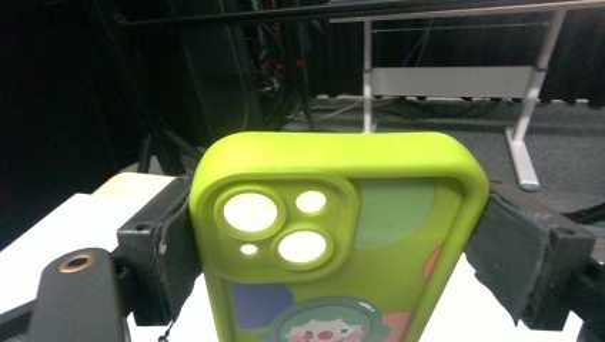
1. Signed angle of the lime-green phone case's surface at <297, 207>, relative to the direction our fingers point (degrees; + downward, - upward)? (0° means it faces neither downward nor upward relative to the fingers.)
11
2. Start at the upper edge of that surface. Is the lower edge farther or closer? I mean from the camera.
farther
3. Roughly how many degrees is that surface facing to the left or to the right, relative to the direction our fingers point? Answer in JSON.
{"direction": "right", "degrees": 4}
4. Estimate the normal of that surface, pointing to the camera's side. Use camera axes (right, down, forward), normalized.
(0.08, 0.49, -0.87)
